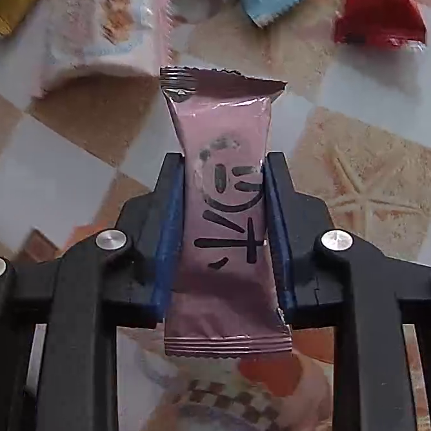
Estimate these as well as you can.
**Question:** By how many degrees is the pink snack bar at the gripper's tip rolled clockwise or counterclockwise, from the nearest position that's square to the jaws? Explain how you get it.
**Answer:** Ends: upper 224,67; lower 221,357
Axis, lower to upper (right, down, forward): (0.01, -1.00, -0.01)
Fingers: (0.02, -0.60, 0.80)
Result: 1 degree CW

